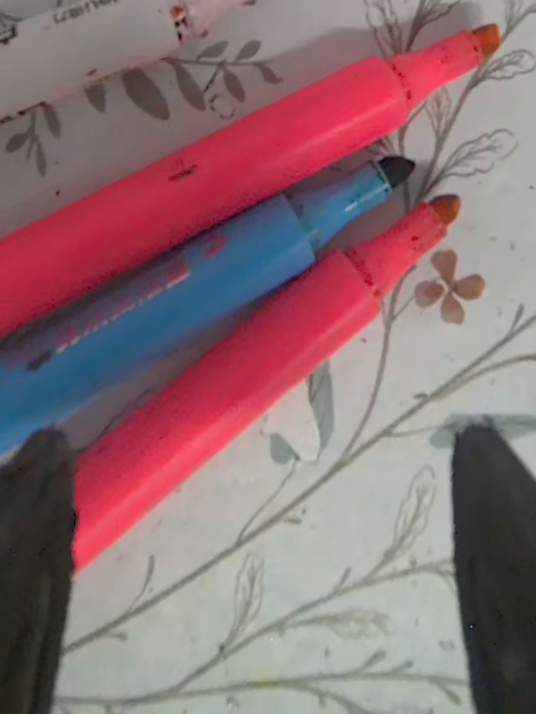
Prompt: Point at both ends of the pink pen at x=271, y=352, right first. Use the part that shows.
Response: x=456, y=198 and x=57, y=530

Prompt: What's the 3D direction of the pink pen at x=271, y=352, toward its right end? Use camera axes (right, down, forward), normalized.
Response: (0.81, -0.59, -0.06)

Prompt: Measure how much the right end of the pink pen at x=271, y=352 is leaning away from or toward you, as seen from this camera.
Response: 3° toward

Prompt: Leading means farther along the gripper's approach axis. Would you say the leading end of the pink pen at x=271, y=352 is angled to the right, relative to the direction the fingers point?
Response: yep

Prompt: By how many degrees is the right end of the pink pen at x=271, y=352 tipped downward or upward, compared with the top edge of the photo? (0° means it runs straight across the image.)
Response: 40° up

